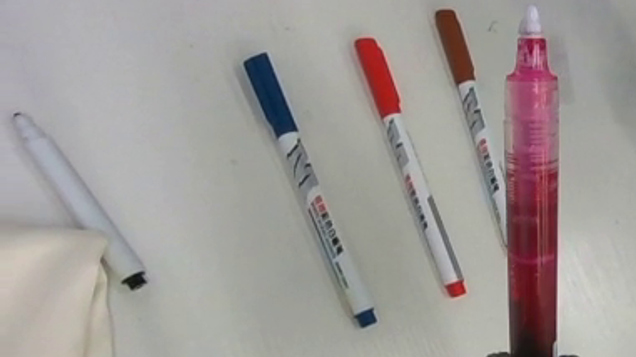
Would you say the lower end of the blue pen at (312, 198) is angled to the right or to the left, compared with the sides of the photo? right
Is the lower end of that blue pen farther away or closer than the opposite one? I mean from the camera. closer
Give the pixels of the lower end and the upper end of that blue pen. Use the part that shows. (368, 326) and (252, 56)
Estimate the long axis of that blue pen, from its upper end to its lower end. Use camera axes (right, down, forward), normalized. [0.36, 0.91, -0.22]
